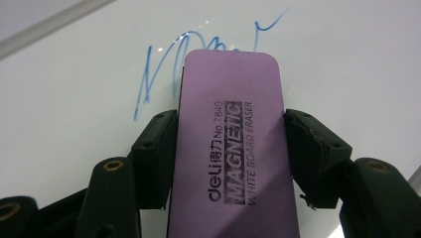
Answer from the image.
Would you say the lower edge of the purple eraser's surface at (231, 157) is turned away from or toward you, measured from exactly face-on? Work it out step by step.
Normal (right, down, forward): x=0.03, y=-0.44, z=-0.90
Result: toward me
